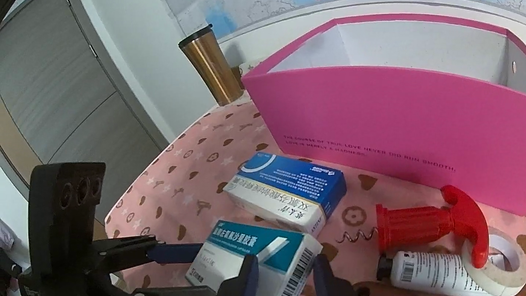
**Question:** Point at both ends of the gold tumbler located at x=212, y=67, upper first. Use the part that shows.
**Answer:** x=192, y=33 and x=233, y=101

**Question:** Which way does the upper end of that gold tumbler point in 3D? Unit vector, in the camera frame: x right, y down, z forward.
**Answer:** x=-0.42, y=-0.73, z=-0.55

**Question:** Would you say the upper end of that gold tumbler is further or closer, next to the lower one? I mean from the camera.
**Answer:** Closer

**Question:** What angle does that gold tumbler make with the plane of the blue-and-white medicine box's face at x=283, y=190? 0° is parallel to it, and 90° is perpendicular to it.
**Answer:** 88 degrees

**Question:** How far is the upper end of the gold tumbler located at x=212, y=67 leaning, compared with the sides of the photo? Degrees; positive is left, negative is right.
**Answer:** 31

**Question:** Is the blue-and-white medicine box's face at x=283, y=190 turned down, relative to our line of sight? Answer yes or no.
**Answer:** No

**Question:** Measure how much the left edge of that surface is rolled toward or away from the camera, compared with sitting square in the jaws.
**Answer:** Away by 21 degrees

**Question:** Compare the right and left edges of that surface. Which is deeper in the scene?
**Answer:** Left

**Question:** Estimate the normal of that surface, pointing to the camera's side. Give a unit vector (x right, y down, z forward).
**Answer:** x=-0.42, y=-0.75, z=-0.51

